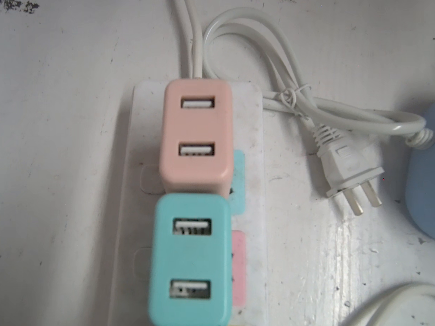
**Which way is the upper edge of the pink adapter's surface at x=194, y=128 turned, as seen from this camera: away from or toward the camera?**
Away.

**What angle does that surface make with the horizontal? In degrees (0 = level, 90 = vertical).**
3 deg.

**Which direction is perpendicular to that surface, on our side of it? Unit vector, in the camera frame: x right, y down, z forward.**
x=0.04, y=-0.44, z=-0.90

